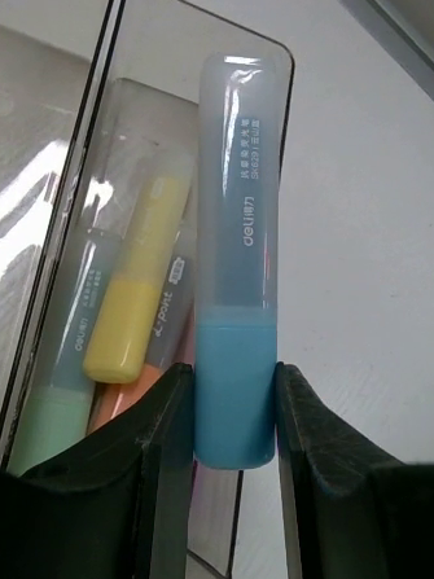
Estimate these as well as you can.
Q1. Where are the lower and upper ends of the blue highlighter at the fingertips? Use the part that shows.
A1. (233, 468) and (240, 56)

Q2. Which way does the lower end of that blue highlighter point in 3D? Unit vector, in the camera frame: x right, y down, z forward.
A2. (-0.02, 0.99, -0.15)

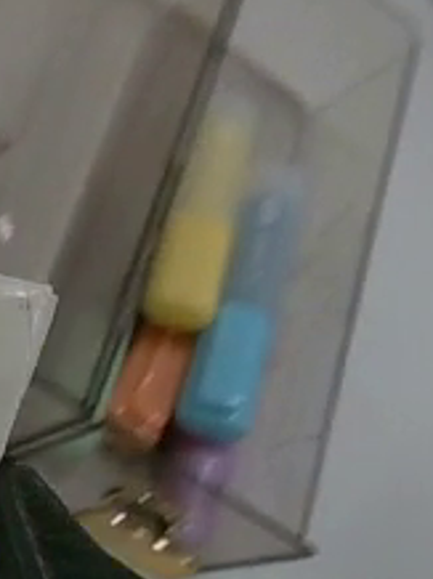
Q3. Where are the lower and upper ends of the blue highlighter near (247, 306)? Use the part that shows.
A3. (207, 440) and (287, 167)

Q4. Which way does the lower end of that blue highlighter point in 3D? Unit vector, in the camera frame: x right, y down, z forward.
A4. (-0.22, 0.74, -0.63)

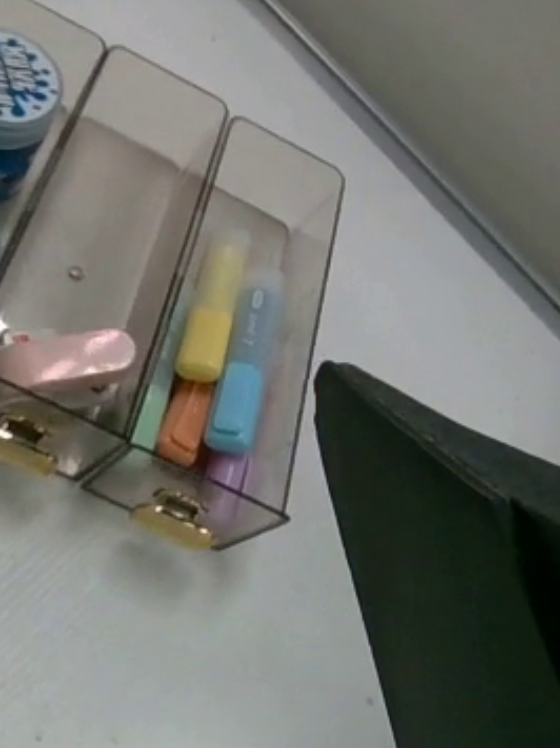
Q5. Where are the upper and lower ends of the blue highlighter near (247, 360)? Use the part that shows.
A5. (267, 267) and (226, 453)

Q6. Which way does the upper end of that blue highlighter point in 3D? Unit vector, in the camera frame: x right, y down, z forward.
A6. (0.15, -0.77, 0.61)

